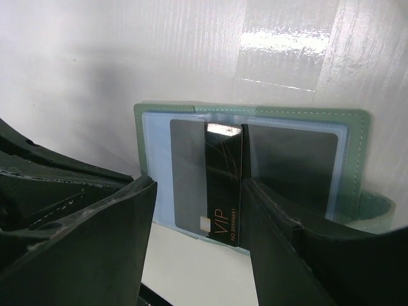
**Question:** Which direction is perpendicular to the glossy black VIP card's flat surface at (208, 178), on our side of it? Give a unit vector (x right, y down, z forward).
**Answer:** (-0.55, 0.23, -0.80)

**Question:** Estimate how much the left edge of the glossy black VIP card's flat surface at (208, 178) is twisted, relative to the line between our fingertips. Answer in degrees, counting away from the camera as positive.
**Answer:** 34

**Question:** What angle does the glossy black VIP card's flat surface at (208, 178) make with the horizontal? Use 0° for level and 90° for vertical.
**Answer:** 2 degrees

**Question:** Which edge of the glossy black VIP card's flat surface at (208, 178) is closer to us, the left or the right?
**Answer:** The right edge

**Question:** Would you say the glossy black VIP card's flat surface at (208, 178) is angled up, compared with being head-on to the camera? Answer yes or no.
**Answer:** No

